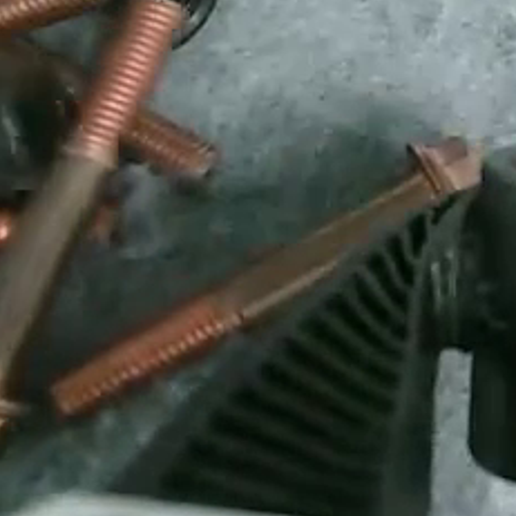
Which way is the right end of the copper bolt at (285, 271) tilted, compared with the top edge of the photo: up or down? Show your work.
Ends: right (477, 152); left (58, 413)
Result: up
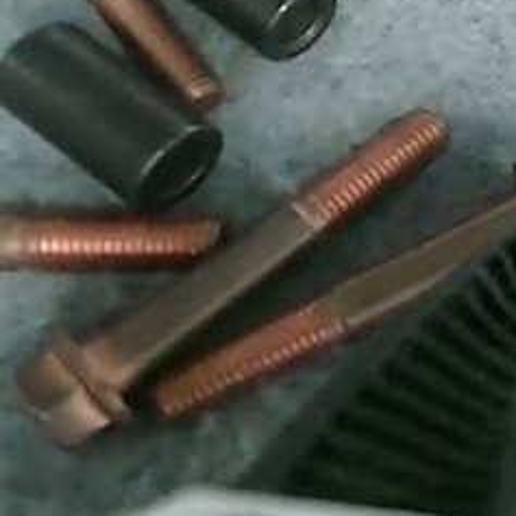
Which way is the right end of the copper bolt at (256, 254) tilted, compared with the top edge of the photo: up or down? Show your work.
Ends: right (442, 119); left (34, 417)
Result: up
